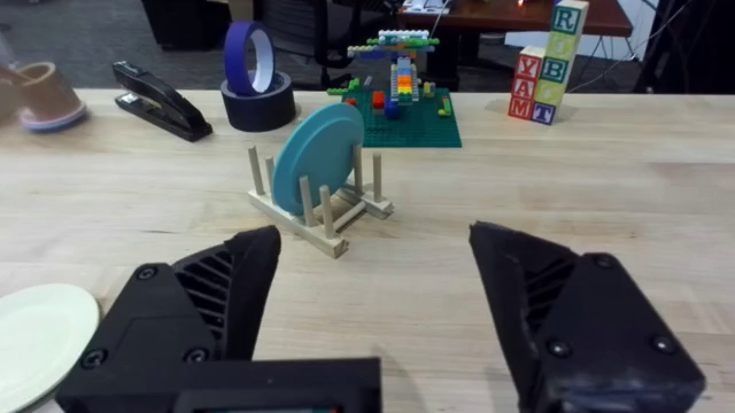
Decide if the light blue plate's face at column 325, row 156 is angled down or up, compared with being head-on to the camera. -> down
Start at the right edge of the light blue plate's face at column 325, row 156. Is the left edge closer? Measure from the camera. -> yep
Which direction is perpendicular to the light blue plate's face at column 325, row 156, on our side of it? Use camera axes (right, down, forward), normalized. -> [0.74, 0.53, -0.43]
